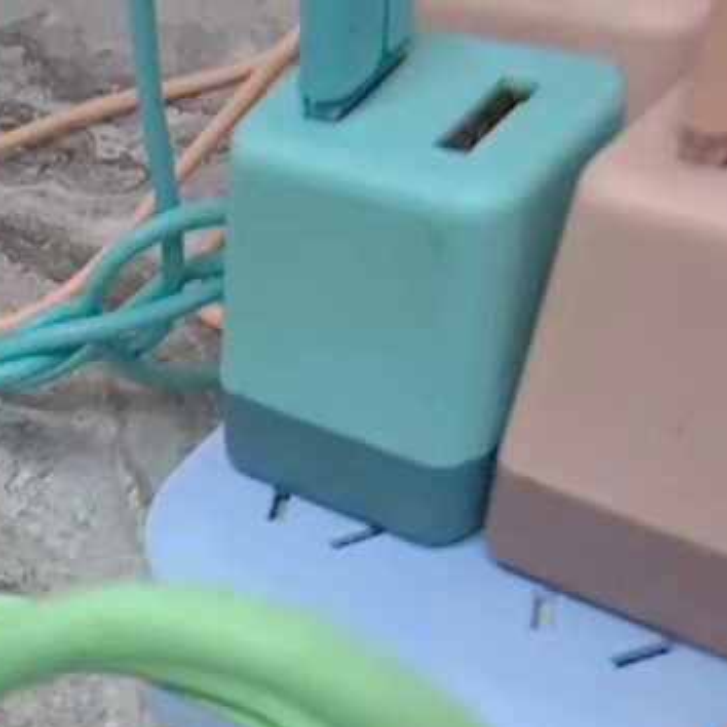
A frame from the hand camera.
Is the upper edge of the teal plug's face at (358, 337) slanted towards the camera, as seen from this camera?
yes
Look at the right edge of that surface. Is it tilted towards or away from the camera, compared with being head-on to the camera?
towards
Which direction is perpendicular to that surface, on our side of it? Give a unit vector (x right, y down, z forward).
x=-0.55, y=0.48, z=-0.68
